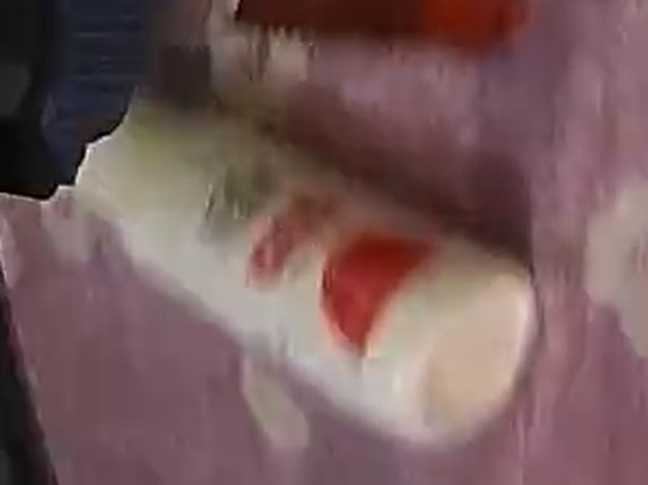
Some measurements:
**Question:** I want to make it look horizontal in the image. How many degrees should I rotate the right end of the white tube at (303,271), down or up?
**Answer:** turn it 33° up

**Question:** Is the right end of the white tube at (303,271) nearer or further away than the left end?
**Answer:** nearer

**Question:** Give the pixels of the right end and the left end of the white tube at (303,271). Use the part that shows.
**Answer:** (511,392) and (106,132)

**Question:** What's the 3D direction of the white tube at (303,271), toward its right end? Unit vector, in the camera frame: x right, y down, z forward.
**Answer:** (0.67, 0.45, -0.59)

